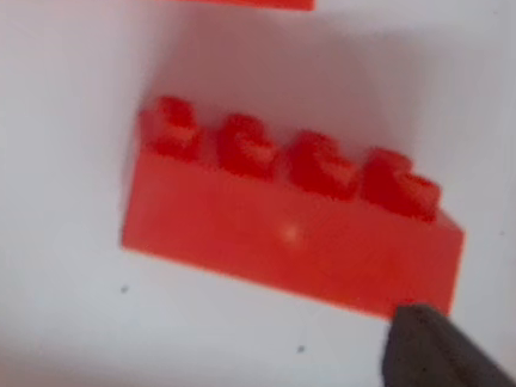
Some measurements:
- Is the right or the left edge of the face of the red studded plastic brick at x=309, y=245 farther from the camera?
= Right
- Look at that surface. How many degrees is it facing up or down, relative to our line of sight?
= 21 deg down
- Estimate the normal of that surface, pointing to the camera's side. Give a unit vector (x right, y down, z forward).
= (0.12, 0.31, -0.94)
